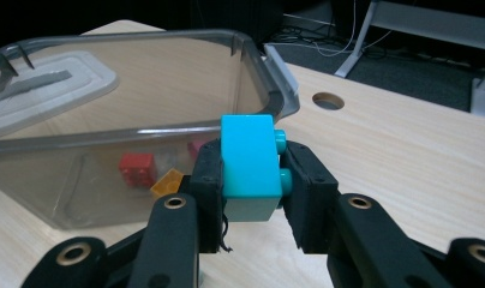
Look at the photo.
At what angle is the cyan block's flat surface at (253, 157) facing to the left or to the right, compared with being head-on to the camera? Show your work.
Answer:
Normal (right, down, forward): x=0.02, y=-0.58, z=-0.82
Result: To the right by 4 deg
